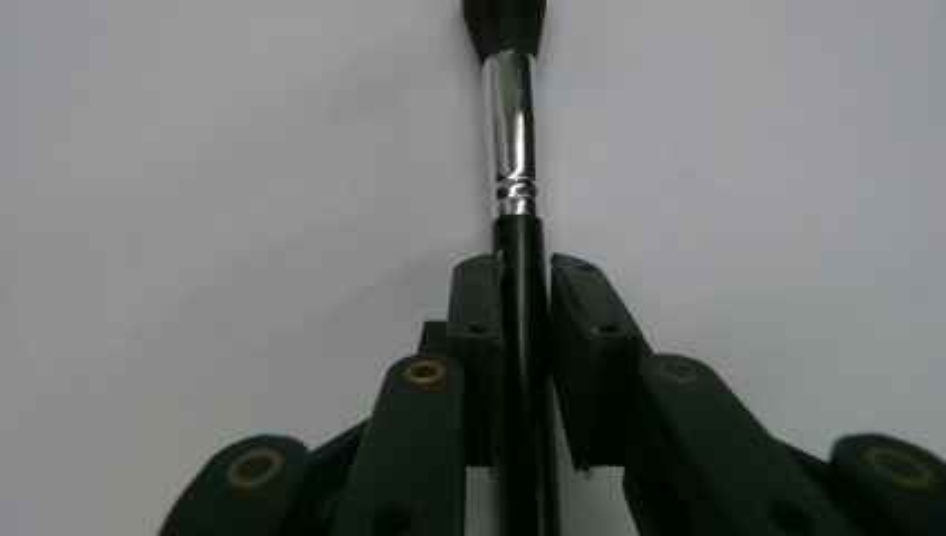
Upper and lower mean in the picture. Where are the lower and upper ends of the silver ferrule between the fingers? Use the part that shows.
(516, 214) and (507, 51)
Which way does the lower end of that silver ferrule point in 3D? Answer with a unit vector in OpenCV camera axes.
[0.03, 0.97, -0.24]
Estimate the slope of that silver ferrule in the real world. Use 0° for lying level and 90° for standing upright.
5 degrees
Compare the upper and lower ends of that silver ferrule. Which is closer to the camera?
lower
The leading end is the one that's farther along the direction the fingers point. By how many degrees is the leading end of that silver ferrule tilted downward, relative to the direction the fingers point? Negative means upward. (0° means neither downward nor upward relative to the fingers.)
-58
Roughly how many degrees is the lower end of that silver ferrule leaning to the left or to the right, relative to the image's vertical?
3 degrees right
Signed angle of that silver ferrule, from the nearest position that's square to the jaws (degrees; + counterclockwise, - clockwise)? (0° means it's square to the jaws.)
2
